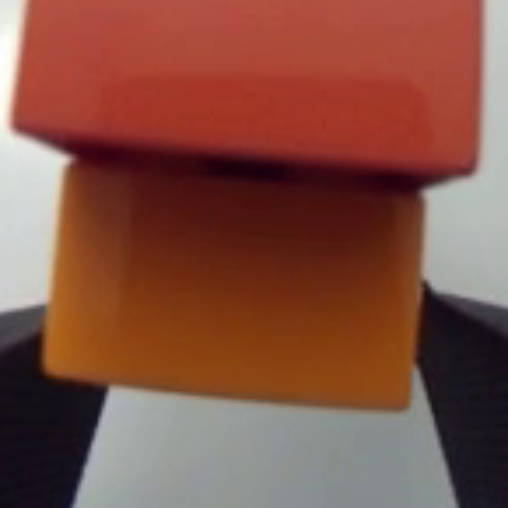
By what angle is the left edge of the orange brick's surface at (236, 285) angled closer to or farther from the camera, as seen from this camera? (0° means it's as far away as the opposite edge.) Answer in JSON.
{"direction": "farther", "degrees": 3}

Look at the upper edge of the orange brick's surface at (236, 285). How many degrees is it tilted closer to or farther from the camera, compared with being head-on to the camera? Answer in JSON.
{"direction": "closer", "degrees": 7}

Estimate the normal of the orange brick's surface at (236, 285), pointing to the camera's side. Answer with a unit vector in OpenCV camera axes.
(-0.02, 0.09, -1.00)

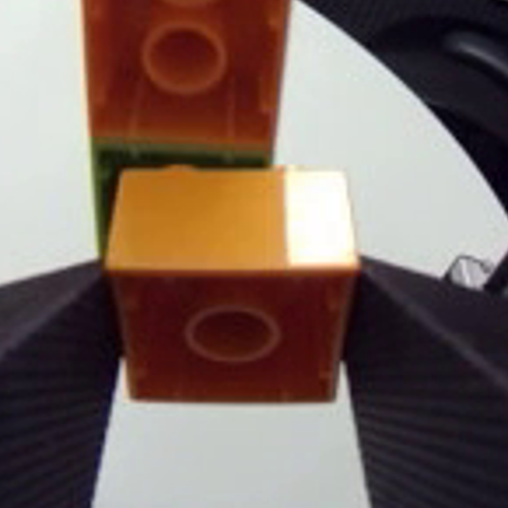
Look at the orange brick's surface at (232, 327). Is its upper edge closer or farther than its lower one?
closer

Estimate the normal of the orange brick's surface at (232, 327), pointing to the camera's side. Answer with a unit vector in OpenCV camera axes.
(0.01, 0.68, -0.74)

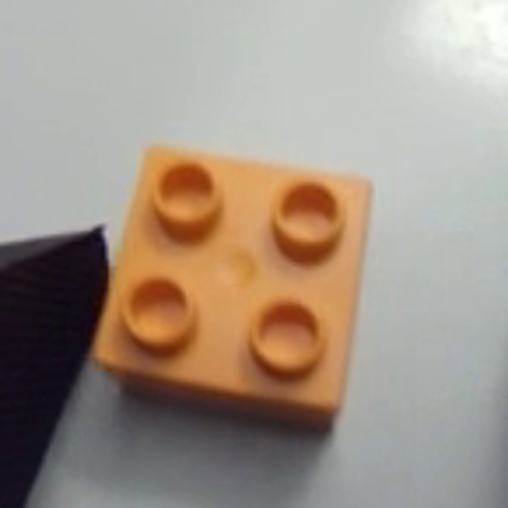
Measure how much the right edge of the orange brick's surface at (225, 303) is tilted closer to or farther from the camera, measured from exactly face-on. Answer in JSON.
{"direction": "closer", "degrees": 4}

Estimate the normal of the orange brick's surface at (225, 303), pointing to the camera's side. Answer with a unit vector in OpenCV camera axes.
(-0.04, -0.28, -0.96)

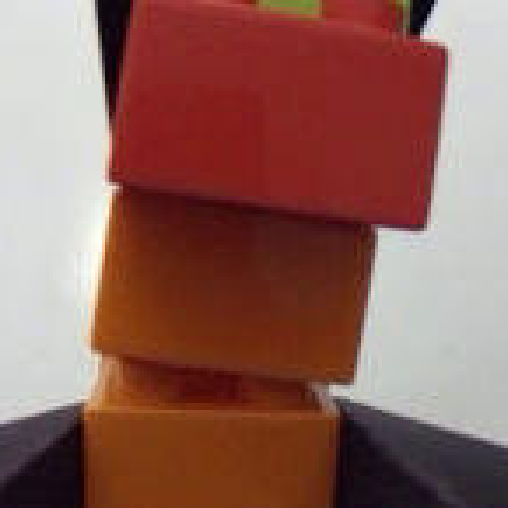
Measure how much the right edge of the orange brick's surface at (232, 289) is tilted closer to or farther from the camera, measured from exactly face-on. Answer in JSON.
{"direction": "farther", "degrees": 5}

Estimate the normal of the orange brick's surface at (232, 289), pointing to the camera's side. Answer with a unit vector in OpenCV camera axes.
(0.10, 0.17, -0.98)

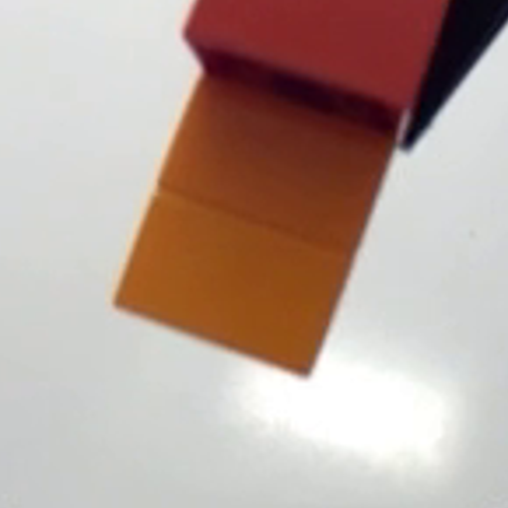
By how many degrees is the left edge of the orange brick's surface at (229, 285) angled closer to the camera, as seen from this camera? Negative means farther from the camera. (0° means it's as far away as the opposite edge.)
-9

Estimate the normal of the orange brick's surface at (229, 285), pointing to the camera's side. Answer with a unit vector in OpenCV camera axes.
(-0.13, 0.00, -0.99)

